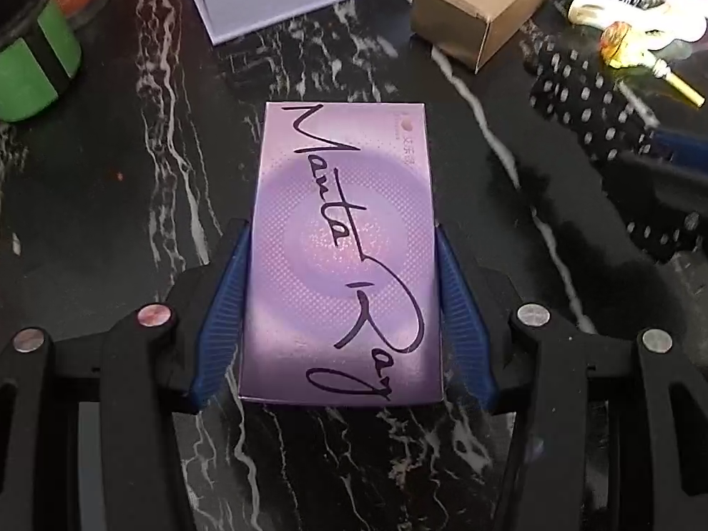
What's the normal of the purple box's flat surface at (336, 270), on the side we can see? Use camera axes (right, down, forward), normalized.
(0.04, -0.25, -0.97)

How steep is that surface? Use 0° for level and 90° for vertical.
4 deg.

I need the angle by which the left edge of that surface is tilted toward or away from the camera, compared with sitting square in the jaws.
Away by 1 deg.

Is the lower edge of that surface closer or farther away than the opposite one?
Closer.

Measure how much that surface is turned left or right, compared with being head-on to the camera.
0 deg.

